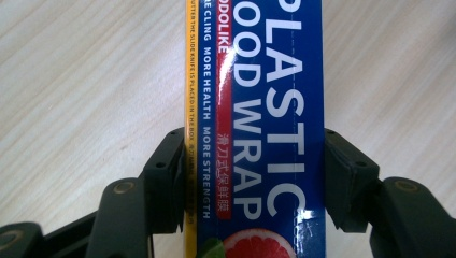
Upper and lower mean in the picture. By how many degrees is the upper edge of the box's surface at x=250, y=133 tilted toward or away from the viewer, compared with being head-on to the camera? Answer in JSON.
{"direction": "away", "degrees": 3}
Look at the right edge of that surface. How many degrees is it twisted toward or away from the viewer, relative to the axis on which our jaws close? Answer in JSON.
{"direction": "away", "degrees": 2}
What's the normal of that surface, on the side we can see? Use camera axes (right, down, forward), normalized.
[0.04, -0.08, -1.00]
